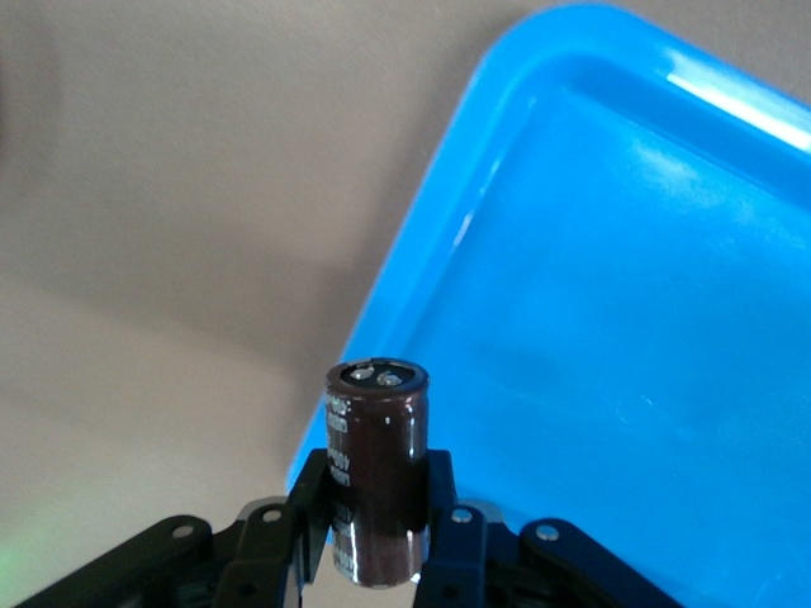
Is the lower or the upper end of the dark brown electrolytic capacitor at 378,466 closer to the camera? The upper end
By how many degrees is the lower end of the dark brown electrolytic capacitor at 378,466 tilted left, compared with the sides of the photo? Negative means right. -1
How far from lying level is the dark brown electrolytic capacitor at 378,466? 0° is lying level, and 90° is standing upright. 10 degrees
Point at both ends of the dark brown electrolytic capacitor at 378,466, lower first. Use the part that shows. 381,587 and 376,358
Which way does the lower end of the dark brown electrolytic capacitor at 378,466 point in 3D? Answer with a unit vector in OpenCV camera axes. x=0.01, y=0.98, z=0.19
